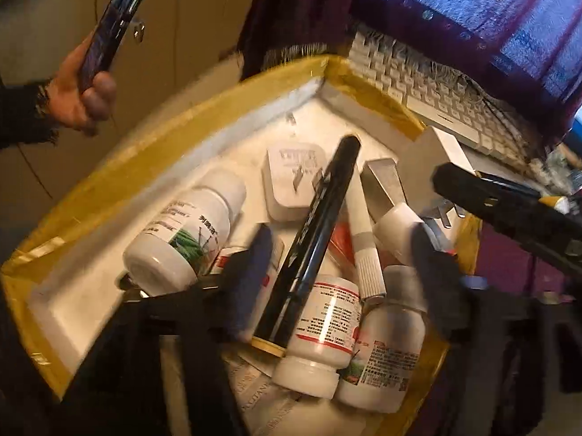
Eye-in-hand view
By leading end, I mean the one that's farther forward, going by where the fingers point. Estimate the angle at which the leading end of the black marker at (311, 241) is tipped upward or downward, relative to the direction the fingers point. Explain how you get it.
Ends: upper (352, 134); lower (269, 345)
Axis, lower to upper (right, down, forward): [0.37, -0.79, 0.49]
Fingers: [0.15, -0.47, 0.87]
Result: 28° upward.

